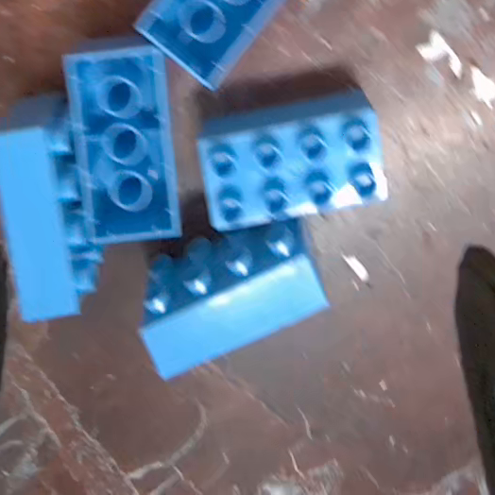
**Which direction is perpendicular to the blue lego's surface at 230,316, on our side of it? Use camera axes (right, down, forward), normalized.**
(0.04, 0.52, -0.85)

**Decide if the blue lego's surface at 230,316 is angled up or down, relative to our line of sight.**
down

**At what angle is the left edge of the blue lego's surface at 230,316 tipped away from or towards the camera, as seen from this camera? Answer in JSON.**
{"direction": "towards", "degrees": 1}

